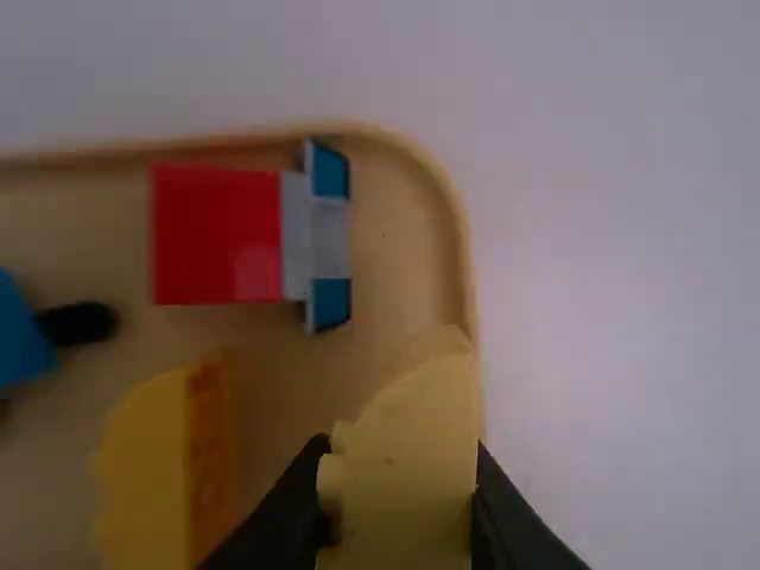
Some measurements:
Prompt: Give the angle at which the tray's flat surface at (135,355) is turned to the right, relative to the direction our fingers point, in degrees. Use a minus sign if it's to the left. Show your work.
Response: Normal (right, down, forward): x=-0.02, y=0.04, z=-1.00
Fingers: x=0.02, y=-0.43, z=0.90
Result: 0

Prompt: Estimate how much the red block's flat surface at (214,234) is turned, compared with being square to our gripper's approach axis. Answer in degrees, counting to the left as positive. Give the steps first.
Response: Normal (right, down, forward): x=0.37, y=0.04, z=-0.93
Fingers: x=0.02, y=-0.43, z=0.90
Result: -25

